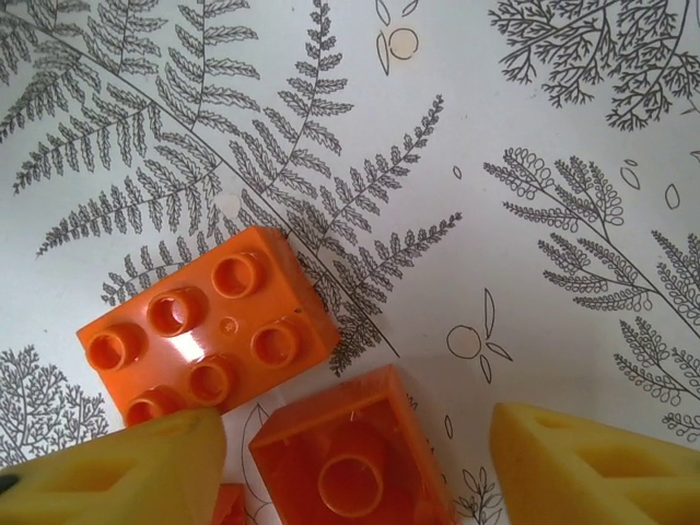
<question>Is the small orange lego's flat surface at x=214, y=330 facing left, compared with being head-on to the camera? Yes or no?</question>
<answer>Yes</answer>
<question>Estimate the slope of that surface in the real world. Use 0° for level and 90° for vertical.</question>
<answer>0 degrees</answer>
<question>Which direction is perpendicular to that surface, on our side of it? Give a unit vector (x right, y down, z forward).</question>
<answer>x=-0.12, y=0.05, z=-0.99</answer>
